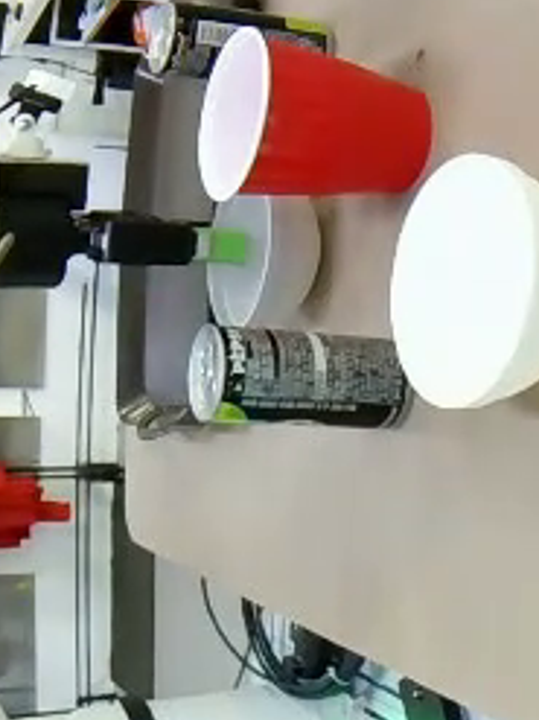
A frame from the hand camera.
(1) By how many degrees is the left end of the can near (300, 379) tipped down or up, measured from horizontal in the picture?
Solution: Up by 1 degree.
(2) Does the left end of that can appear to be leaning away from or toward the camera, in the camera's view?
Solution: Toward.
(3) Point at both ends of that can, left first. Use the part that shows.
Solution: (189, 378) and (410, 382)
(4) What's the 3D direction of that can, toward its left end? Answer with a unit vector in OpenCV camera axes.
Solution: (-0.92, -0.03, -0.39)
